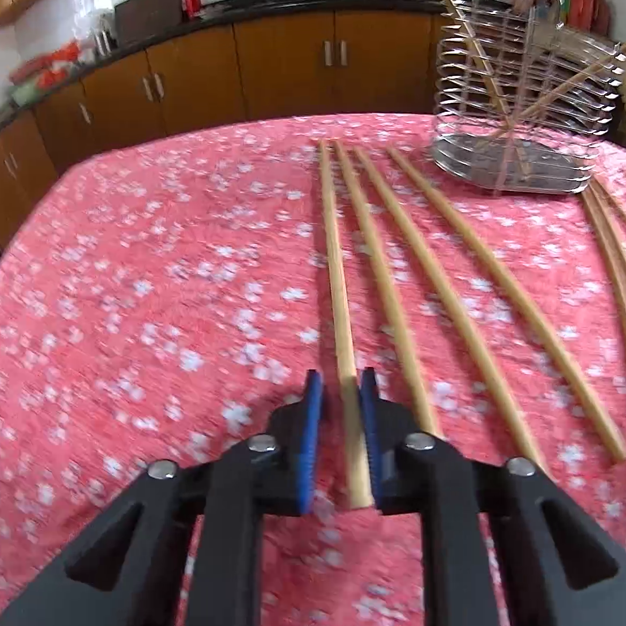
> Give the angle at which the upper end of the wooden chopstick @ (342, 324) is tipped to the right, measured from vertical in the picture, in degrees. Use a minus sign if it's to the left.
-6
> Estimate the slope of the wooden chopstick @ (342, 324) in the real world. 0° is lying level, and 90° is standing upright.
0°
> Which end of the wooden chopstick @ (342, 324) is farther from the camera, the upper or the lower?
The upper end
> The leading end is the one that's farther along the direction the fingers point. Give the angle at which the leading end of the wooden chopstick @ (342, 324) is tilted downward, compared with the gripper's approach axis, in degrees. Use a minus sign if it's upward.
-36
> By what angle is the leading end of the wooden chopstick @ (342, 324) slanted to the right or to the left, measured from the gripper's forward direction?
6° to the left
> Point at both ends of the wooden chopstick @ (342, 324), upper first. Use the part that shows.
(322, 140) and (361, 507)
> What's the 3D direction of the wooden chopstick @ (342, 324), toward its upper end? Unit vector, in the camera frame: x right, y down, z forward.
x=-0.03, y=-0.80, z=0.59
